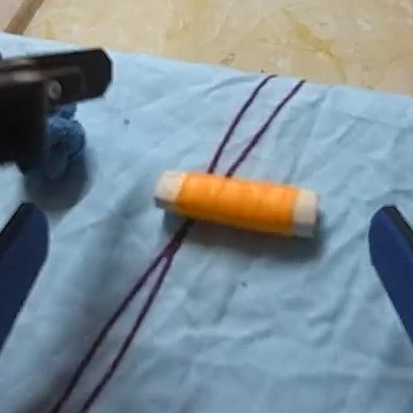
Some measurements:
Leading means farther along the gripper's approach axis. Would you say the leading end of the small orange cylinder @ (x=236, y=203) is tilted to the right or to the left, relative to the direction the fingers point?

Left.

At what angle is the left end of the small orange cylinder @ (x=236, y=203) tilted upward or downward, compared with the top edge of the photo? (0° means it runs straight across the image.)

10° up.

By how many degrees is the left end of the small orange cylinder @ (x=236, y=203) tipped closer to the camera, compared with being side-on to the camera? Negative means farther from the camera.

-12

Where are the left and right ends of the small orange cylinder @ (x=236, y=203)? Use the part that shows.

(x=156, y=188) and (x=317, y=215)

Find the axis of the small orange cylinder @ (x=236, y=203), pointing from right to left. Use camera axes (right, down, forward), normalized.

x=-0.95, y=-0.18, z=0.27

